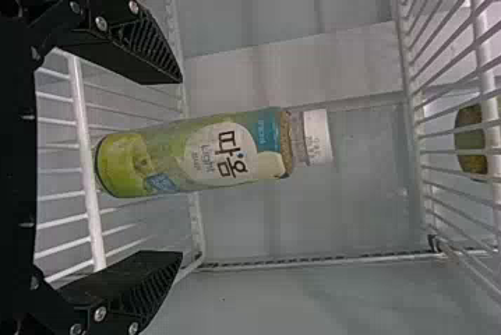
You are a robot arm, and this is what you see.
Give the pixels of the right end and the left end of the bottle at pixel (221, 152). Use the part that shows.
(329, 131) and (96, 176)
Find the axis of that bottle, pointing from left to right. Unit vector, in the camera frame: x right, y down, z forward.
x=0.95, y=-0.18, z=-0.24
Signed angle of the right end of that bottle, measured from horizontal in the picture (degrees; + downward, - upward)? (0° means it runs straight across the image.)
-11
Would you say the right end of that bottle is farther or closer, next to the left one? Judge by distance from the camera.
Closer.
